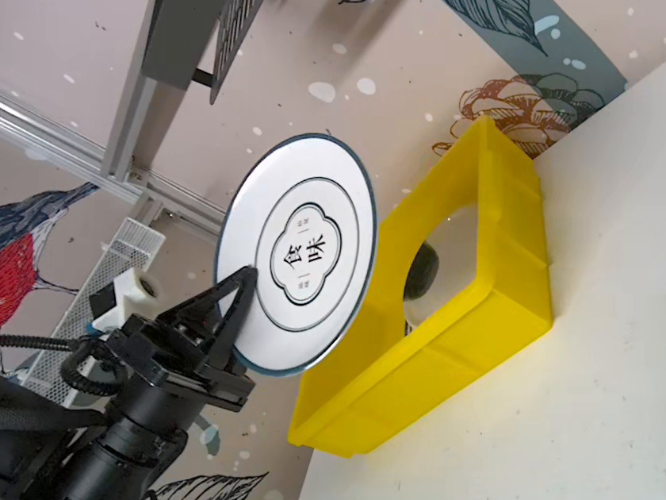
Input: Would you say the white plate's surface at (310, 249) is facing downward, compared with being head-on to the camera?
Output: No
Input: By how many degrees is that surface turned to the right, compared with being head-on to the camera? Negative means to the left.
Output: -43
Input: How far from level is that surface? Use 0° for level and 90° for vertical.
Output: 34°
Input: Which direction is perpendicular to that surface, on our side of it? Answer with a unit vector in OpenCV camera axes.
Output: [-0.63, -0.25, -0.73]
